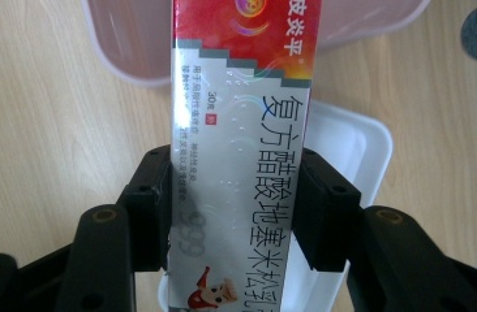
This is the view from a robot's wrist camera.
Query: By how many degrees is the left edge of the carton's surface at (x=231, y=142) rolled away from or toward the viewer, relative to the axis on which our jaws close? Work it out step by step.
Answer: Normal (right, down, forward): [0.06, 0.23, -0.97]
Line between the fingertips: [0.99, 0.01, 0.14]
Result: 4° away from the viewer.
